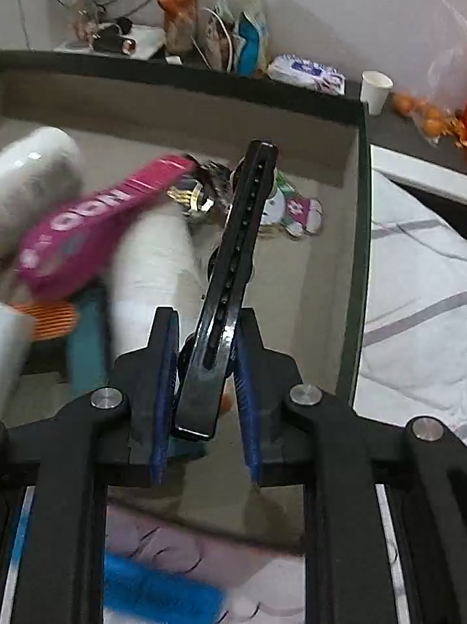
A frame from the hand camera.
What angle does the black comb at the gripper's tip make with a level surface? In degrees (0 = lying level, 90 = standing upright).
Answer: 7°
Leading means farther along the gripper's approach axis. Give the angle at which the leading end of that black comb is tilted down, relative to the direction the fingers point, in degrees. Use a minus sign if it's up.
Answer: -41
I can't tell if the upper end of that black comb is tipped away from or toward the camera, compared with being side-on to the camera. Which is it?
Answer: Away
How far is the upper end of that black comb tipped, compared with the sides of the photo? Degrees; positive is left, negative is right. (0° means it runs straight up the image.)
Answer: -16
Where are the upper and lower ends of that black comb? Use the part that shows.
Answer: (267, 140) and (182, 439)
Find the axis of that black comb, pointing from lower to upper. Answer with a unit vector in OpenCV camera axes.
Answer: [0.24, -0.90, 0.37]
